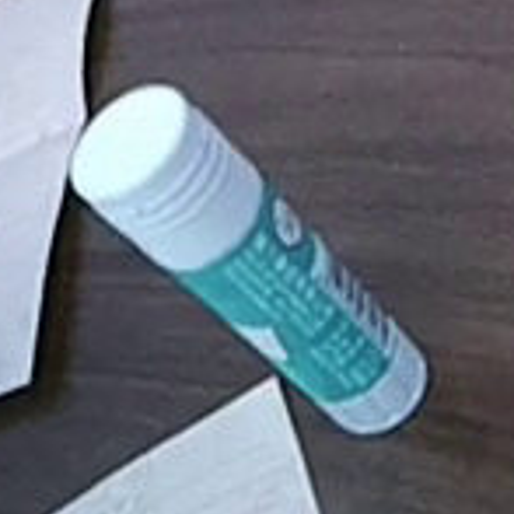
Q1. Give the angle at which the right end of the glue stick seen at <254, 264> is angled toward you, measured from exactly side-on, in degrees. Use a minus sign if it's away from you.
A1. -41

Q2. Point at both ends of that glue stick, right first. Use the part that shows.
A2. <405, 418> and <96, 116>

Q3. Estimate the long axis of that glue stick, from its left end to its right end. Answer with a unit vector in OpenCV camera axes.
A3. [0.54, 0.55, 0.63]

